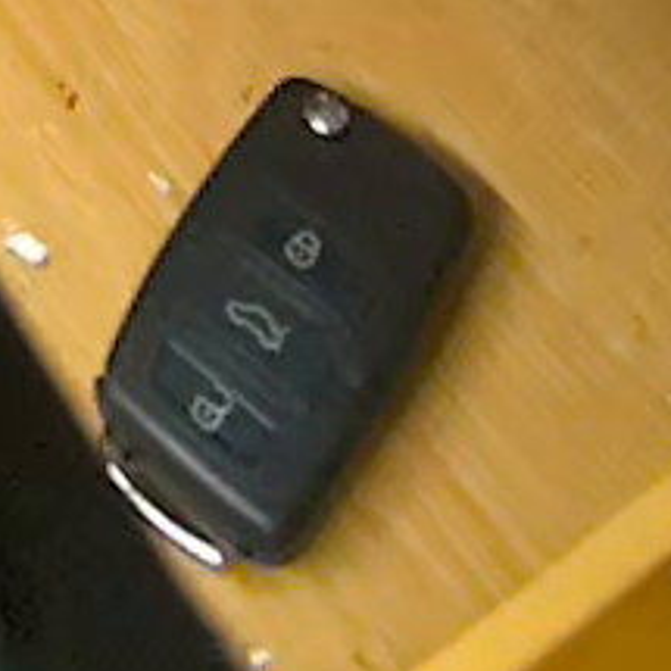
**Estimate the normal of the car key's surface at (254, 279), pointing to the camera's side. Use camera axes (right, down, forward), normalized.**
[0.10, -0.39, -0.92]

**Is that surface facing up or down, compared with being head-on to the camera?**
up

